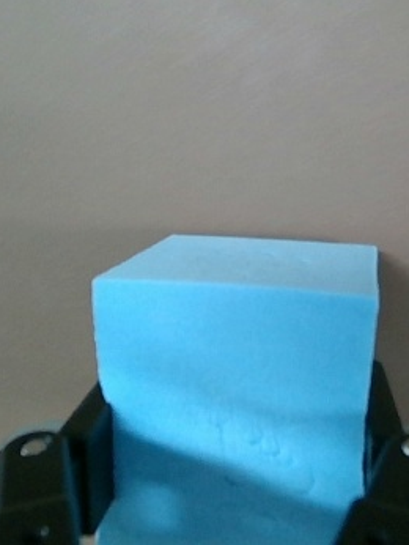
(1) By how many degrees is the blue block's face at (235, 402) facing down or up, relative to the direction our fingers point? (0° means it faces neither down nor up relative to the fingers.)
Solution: 0 degrees.
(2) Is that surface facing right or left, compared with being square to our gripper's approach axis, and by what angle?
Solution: Left by 6 degrees.
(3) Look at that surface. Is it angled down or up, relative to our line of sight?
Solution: Down.
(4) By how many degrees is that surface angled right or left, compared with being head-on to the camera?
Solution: Left by 11 degrees.
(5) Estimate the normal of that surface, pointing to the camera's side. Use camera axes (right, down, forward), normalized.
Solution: (-0.23, 0.28, -0.93)
